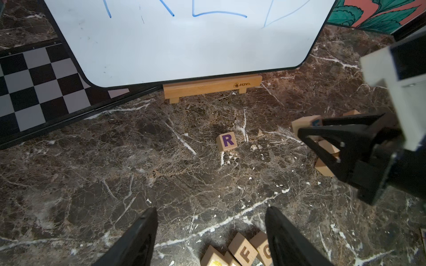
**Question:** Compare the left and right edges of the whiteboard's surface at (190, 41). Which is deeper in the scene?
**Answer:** the right edge

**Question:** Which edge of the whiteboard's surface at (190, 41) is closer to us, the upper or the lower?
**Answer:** the upper edge

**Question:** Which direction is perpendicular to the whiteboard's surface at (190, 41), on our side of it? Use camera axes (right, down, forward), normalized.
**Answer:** (0.32, 0.74, -0.59)

